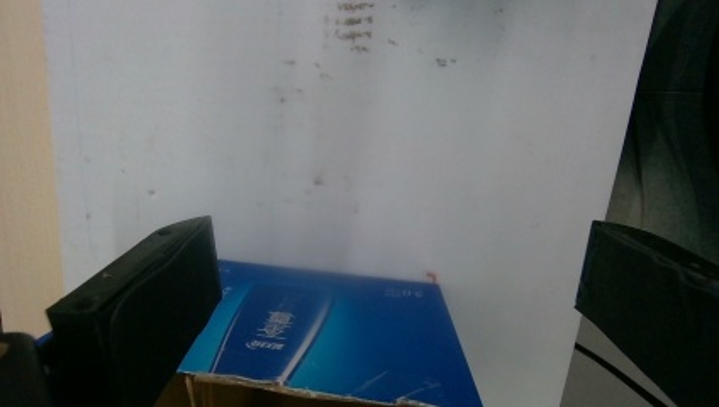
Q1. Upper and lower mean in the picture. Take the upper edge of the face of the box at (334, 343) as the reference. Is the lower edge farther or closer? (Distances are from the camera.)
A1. Closer

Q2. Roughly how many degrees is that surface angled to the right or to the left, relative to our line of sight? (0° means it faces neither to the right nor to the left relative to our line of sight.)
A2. Right by 8°

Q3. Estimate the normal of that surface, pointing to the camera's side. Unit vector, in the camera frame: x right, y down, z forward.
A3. (0.10, -0.98, -0.20)

